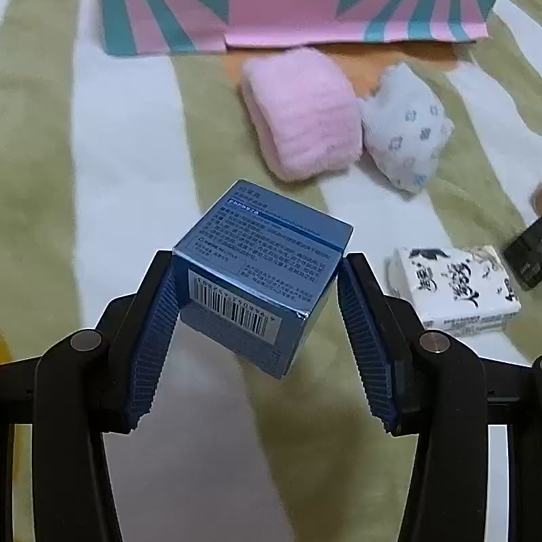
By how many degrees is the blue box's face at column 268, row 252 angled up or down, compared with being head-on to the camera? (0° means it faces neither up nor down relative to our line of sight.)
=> up by 37°
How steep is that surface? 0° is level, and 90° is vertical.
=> 15°
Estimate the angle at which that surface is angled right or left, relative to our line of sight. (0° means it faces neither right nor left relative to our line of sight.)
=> right by 6°
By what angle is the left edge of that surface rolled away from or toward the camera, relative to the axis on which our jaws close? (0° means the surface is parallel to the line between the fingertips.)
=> toward by 4°
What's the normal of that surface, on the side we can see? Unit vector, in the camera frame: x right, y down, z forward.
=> (0.09, -0.57, -0.82)
